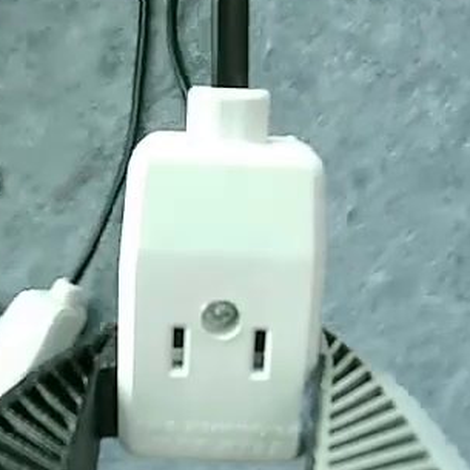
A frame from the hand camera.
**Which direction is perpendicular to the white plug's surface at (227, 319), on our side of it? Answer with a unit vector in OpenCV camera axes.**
x=0.02, y=0.12, z=-0.99

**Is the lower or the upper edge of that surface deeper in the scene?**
lower

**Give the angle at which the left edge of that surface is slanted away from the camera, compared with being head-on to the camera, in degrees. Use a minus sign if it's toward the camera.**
0

